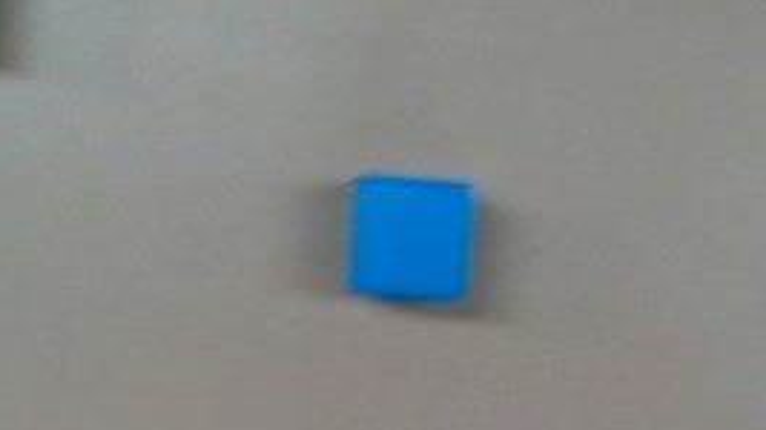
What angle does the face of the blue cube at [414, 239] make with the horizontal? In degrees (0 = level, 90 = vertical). 9°
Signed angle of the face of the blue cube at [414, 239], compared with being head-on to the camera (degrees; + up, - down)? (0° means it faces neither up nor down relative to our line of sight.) 8
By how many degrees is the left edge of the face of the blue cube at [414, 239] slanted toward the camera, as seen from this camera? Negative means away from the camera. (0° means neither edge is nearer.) -5
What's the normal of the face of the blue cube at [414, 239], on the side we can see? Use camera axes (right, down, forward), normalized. x=-0.11, y=-0.15, z=-0.98
